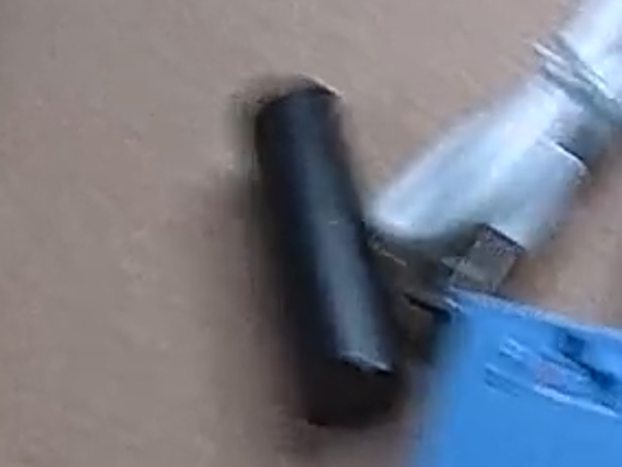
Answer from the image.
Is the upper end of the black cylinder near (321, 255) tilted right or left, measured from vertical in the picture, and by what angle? 12 degrees left
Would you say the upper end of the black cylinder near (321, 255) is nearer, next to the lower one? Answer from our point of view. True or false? false
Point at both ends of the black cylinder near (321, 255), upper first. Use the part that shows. (284, 86) and (358, 426)
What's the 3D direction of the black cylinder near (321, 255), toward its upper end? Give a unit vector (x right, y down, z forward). x=-0.18, y=-0.82, z=0.54
